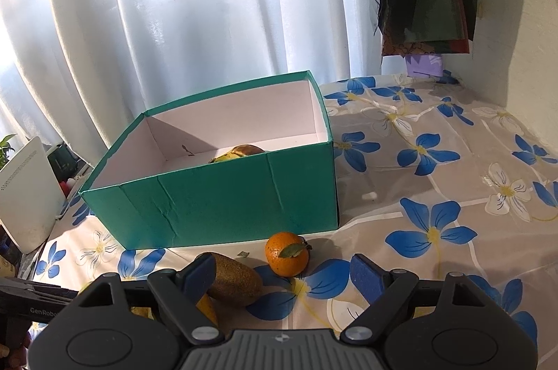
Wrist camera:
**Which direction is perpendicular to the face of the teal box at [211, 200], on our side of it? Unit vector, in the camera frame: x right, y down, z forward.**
x=0.00, y=0.66, z=-0.75

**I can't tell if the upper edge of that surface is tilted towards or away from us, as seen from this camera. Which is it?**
towards

